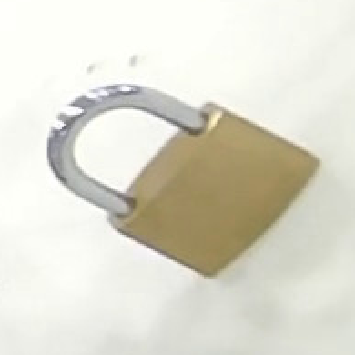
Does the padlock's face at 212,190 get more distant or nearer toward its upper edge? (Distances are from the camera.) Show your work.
Normal (right, down, forward): [0.28, 0.44, -0.86]
Result: Nearer.

